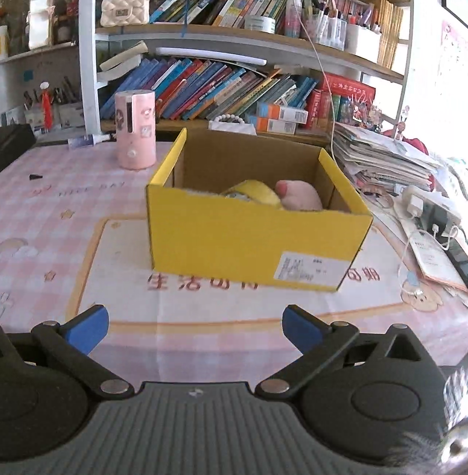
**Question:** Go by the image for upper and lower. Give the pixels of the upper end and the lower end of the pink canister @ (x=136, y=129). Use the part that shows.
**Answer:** (x=135, y=89) and (x=138, y=169)

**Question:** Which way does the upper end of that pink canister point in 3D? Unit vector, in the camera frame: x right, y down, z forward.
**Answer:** [0.14, -0.79, -0.59]

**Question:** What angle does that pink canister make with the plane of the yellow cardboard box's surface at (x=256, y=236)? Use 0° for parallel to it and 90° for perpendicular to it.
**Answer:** 2°

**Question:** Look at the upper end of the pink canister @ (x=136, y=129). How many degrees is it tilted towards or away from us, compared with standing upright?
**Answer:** 1° away

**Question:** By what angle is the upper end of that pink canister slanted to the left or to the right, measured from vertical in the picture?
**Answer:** 2° left

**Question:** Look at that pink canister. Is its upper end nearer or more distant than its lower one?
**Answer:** nearer

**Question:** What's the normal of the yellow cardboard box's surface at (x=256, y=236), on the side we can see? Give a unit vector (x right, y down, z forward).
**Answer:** [-0.01, 0.63, -0.78]

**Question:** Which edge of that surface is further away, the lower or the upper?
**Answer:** lower

